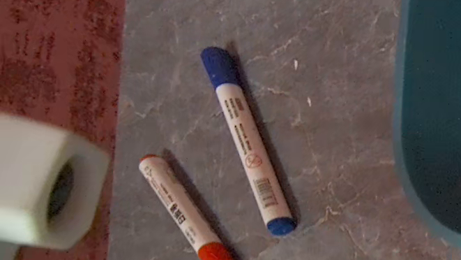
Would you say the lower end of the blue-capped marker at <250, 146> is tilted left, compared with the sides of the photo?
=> no
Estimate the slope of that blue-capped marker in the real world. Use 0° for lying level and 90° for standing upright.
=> 0°
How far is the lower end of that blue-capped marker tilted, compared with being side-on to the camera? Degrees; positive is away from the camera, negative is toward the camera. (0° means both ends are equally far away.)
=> -38
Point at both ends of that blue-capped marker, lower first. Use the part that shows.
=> <283, 235> and <213, 47>
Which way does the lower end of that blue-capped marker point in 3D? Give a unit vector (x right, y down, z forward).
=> [0.18, 0.76, -0.62]
